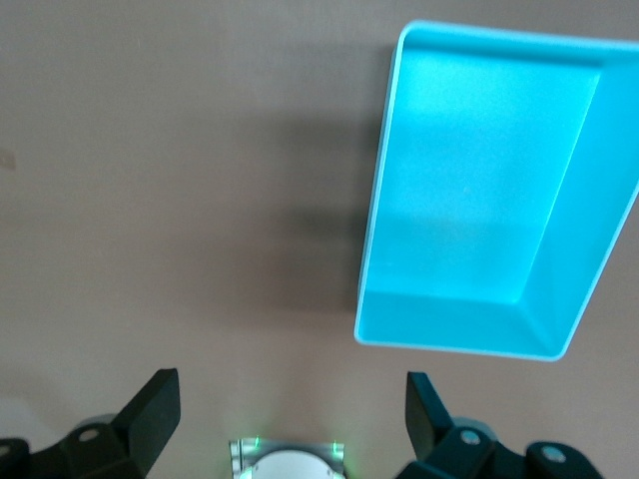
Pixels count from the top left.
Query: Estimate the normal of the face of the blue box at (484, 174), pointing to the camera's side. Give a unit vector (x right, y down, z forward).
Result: x=-0.04, y=0.41, z=-0.91
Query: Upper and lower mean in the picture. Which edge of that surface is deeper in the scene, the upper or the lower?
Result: The lower edge
